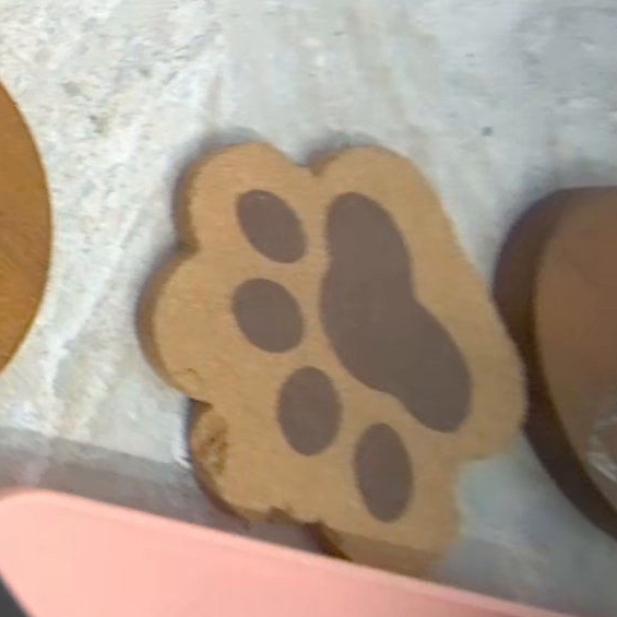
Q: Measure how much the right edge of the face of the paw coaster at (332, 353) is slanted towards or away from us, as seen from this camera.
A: away from us by 49°
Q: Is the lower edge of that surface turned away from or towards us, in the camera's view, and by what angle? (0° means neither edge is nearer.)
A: away from us by 4°
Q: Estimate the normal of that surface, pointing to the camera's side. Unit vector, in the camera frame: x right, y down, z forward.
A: (0.74, 0.01, -0.67)
